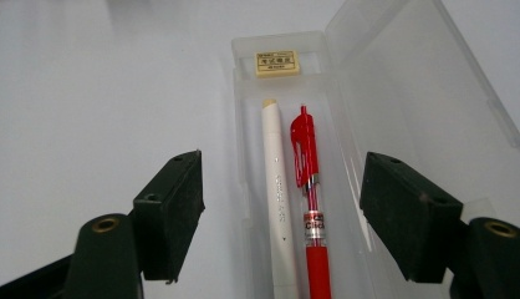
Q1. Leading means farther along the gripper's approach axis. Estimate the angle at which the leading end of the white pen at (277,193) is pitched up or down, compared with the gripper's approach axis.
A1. Up by 47°.

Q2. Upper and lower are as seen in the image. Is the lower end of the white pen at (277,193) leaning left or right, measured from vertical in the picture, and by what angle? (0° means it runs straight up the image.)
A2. Right by 5°.

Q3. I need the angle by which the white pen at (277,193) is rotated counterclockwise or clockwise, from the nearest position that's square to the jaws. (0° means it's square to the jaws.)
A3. Counterclockwise by 4°.

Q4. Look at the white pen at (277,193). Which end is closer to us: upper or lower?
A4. The lower end.

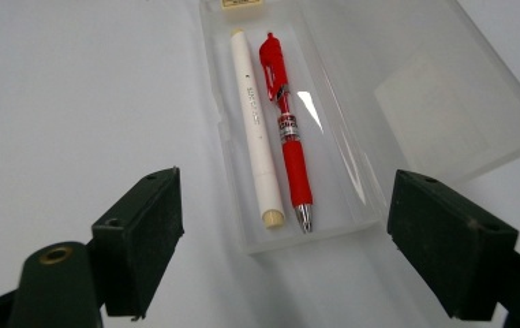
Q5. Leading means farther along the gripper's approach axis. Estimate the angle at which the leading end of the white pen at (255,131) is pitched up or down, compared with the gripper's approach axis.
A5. Up by 46°.

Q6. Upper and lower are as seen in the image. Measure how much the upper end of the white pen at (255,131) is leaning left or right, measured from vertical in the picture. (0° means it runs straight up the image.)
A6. Left by 11°.

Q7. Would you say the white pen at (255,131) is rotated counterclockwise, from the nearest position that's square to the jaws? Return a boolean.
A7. True

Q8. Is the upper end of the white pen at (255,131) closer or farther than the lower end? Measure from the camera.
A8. Farther.

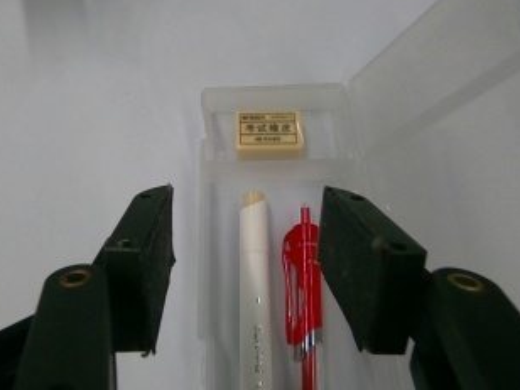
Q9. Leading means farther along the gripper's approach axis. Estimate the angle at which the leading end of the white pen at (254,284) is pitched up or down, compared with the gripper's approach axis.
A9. Up by 53°.

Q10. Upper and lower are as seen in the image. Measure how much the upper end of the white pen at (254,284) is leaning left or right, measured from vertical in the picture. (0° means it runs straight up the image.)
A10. Left by 1°.

